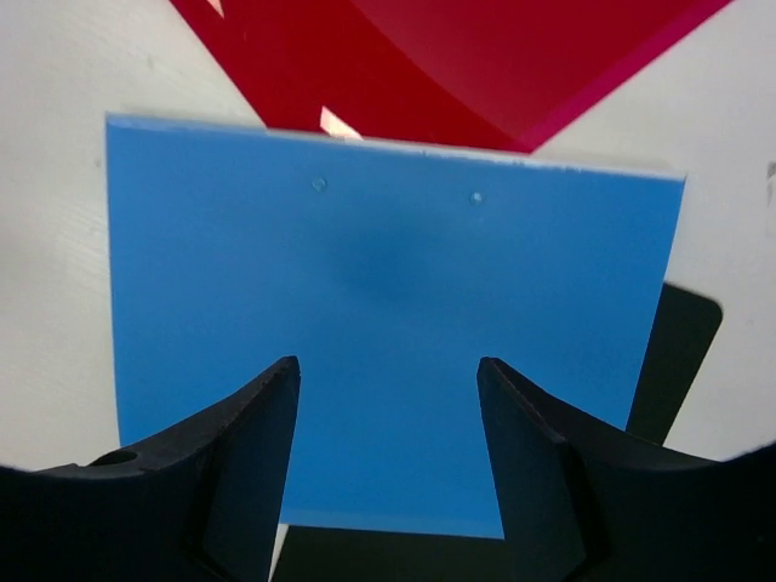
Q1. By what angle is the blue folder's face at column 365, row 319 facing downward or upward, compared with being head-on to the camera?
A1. Downward by 18°.

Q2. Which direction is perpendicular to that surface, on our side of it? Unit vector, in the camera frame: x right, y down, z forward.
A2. (0.03, 0.26, -0.97)

